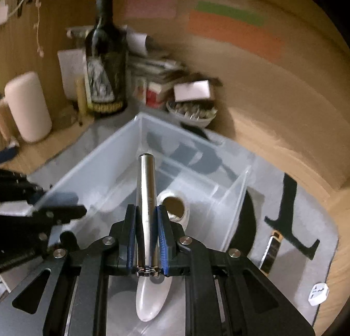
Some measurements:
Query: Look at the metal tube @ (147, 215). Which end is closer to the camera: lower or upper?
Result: Lower.
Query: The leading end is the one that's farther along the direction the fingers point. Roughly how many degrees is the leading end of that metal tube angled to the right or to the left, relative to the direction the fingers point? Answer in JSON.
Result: {"direction": "none", "degrees": 0}
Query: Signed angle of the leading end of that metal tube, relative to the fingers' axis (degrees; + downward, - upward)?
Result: -34
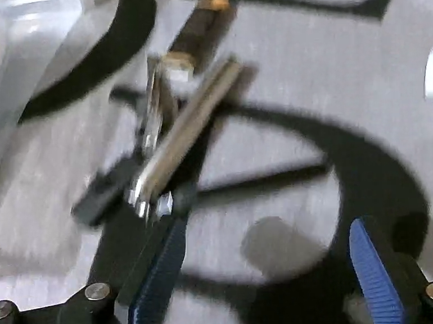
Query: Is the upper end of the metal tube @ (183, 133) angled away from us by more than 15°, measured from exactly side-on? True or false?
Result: True.
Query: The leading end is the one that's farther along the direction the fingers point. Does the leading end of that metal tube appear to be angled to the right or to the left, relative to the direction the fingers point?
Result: Right.
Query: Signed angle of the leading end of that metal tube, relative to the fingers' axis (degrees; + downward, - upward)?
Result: -39
